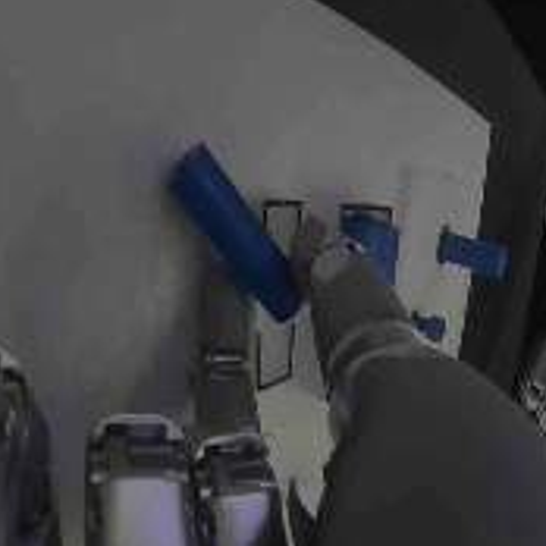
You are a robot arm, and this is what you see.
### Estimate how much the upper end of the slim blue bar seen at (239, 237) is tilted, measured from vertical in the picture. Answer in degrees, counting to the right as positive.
-36

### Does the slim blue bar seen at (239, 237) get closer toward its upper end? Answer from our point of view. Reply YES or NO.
YES

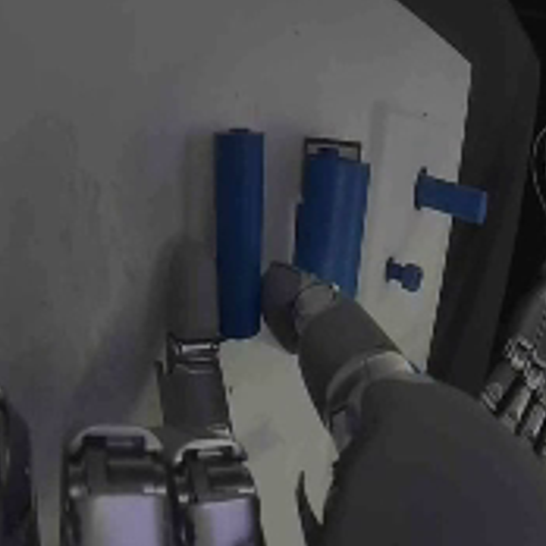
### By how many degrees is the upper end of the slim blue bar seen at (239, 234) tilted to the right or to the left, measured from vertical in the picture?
0°

